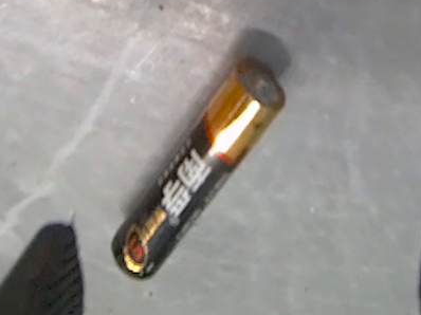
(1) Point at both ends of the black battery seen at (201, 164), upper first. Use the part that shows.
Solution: (270, 68) and (124, 271)
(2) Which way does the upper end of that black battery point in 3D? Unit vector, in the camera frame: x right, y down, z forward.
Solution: x=0.53, y=-0.64, z=-0.56
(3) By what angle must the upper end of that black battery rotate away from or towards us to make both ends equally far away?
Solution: turn it 35° away from us
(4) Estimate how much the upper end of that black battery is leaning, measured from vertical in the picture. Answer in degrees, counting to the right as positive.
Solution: 36
